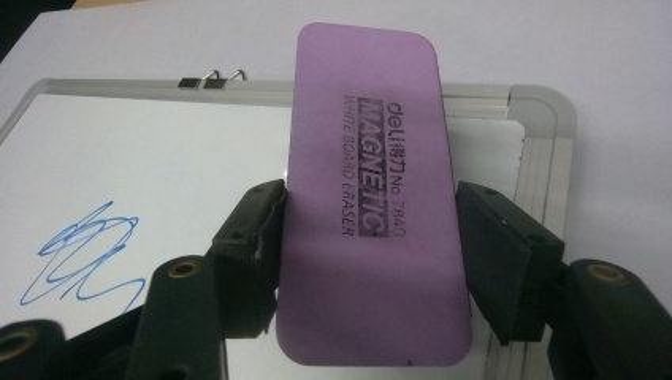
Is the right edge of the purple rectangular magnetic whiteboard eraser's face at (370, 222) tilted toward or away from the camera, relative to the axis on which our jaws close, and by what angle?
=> 2 degrees away from the camera
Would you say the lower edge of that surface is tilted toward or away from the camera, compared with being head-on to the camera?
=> toward the camera
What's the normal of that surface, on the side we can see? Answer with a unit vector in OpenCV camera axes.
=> x=0.04, y=-0.36, z=-0.93
